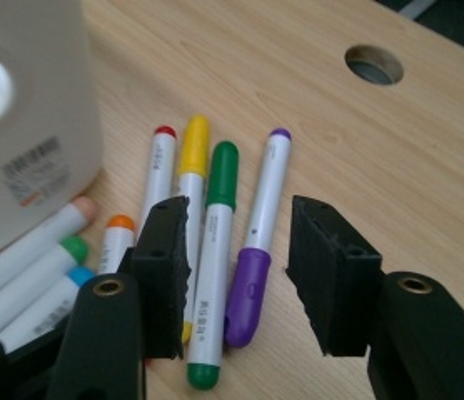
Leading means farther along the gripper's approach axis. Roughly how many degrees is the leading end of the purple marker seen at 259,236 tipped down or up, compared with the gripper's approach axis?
up by 39 degrees
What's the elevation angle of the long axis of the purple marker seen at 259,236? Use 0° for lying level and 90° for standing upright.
2 degrees
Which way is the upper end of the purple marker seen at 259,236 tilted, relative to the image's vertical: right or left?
right
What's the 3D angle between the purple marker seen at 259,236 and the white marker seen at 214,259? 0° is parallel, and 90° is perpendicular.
9 degrees
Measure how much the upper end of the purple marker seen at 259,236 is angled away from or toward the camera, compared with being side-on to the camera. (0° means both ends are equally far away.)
away by 32 degrees
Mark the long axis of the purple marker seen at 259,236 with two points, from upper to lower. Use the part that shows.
282,128 and 235,346
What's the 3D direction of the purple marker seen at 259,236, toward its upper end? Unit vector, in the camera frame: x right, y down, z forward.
x=0.23, y=-0.80, z=0.55
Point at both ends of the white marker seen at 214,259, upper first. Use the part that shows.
228,142 and 199,389
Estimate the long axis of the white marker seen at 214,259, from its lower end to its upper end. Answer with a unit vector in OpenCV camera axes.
x=0.09, y=-0.85, z=0.51
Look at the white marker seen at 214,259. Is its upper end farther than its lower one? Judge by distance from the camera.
yes
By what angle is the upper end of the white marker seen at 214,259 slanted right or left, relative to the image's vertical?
right by 7 degrees
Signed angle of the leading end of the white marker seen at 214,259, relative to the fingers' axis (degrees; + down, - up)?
-42
